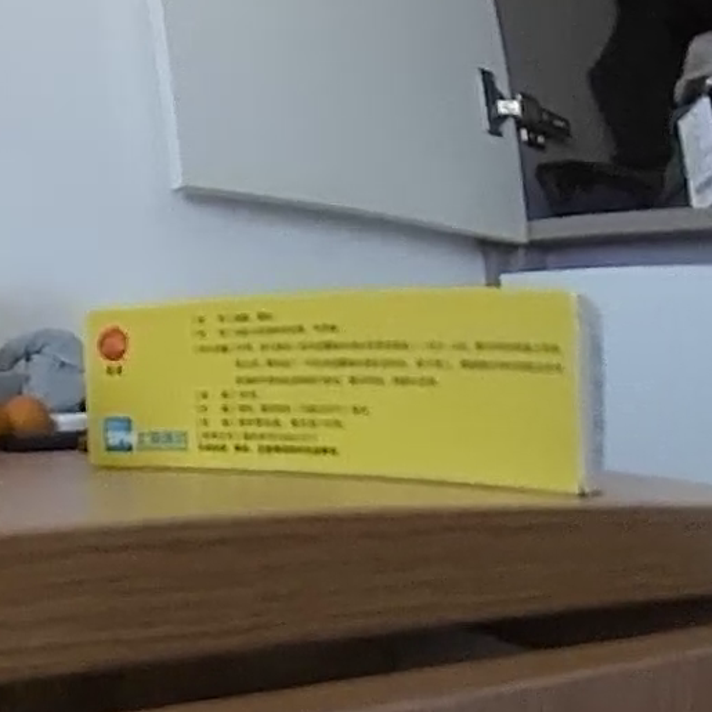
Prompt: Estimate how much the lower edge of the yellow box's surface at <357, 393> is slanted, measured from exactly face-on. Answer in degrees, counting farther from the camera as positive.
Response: -1

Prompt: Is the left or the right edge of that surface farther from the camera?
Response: Left.

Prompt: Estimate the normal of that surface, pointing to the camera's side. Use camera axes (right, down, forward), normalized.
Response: [-0.40, -0.05, -0.92]

